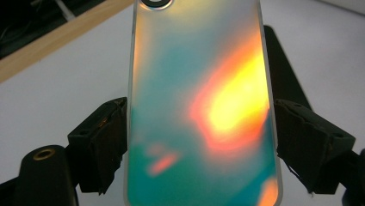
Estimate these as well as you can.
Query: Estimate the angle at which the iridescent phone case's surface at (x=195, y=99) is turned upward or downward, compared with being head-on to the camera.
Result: 13 deg up
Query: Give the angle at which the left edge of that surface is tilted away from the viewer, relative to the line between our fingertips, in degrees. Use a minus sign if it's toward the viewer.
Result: -1
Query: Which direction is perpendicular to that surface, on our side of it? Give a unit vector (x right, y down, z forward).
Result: [0.02, -0.21, -0.98]
